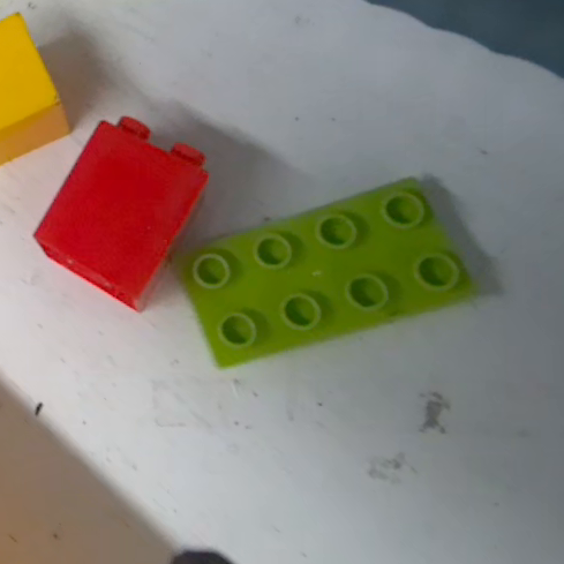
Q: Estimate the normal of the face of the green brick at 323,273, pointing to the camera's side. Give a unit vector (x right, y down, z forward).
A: [0.14, -0.13, -0.98]
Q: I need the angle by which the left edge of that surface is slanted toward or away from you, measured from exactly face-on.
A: Toward me by 10°
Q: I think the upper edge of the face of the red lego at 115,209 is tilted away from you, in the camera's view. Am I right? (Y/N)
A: Y
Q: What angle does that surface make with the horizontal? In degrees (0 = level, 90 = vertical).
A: 2°
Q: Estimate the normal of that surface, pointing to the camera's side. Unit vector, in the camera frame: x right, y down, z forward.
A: [0.14, -0.13, -0.98]
